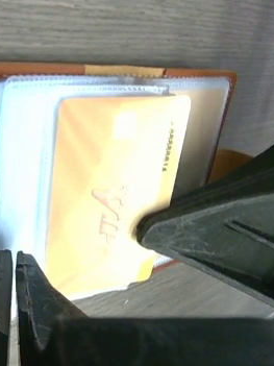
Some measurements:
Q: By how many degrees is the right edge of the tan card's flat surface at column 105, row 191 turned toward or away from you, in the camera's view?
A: 40° away from me
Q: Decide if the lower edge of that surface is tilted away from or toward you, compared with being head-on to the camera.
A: away from me
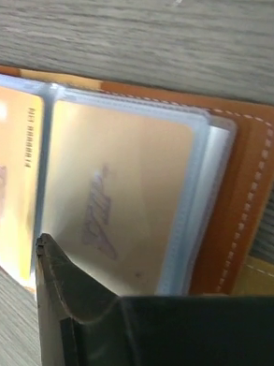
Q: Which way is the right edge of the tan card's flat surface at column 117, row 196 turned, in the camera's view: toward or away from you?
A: toward me
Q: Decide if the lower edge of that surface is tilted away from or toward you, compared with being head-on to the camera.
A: away from me
